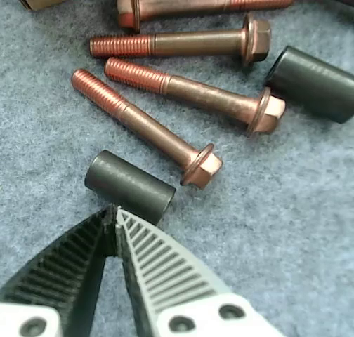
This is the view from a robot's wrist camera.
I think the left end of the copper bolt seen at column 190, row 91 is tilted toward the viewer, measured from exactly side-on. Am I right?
no
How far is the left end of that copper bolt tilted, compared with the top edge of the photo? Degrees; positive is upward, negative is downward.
17
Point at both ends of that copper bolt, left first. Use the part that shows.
column 105, row 65 and column 280, row 119
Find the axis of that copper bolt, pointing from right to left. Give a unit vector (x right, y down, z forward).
(-0.93, -0.35, 0.10)
